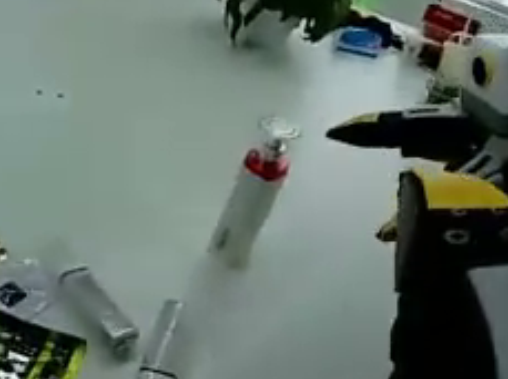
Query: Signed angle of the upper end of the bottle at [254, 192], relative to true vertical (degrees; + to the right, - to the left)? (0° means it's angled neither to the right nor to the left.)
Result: 0
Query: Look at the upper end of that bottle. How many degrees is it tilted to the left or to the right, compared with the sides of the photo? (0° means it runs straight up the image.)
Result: 24° right
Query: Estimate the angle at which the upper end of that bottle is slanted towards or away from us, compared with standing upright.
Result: 4° away
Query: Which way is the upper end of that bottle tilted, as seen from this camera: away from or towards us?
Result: towards
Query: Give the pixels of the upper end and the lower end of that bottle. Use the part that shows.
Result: [285, 119] and [221, 262]
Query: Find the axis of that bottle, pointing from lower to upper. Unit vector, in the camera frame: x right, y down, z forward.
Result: (0.33, -0.81, -0.49)
